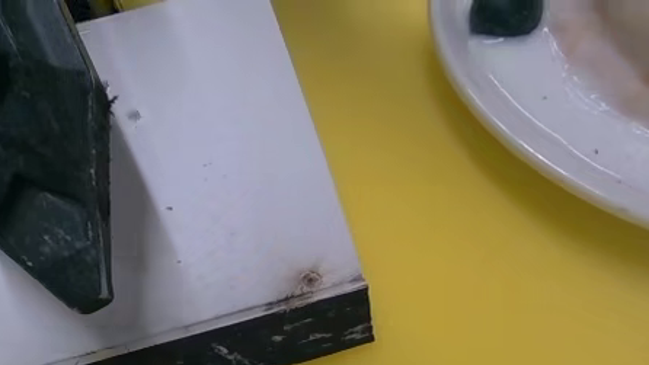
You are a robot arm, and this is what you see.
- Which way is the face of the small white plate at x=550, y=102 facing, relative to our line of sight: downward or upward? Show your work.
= Normal (right, down, forward): [-0.08, -0.58, -0.81]
Result: Up
